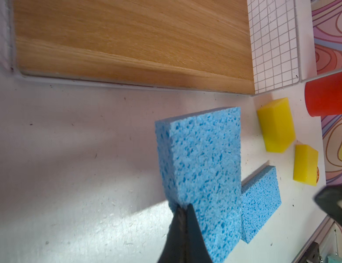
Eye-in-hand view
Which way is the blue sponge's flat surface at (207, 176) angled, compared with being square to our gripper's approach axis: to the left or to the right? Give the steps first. Normal (right, down, forward): [0.55, 0.10, -0.83]
Fingers: [0.06, -0.46, 0.88]
Result: right
